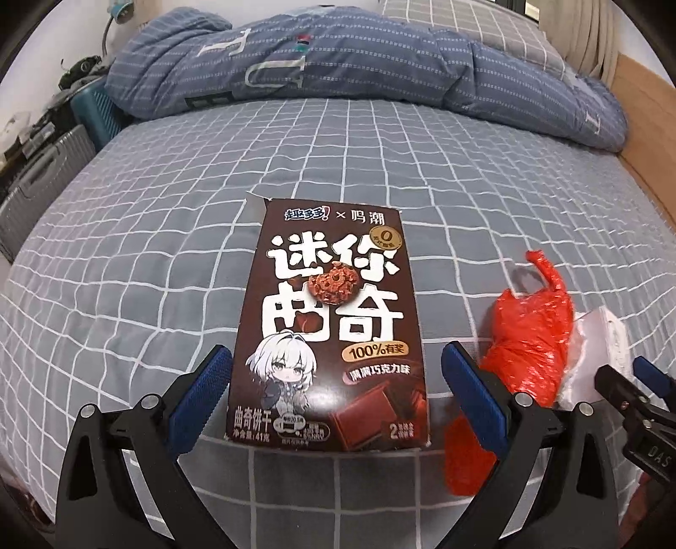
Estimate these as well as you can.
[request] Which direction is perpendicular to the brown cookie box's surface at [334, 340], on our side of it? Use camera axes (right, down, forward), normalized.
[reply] [0.10, -0.55, -0.83]
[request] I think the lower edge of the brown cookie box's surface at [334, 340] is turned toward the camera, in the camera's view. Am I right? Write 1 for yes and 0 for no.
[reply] 1
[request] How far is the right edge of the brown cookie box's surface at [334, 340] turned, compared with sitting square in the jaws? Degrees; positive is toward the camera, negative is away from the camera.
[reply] -4
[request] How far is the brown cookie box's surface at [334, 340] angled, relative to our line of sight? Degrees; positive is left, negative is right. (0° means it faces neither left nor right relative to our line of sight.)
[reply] -5
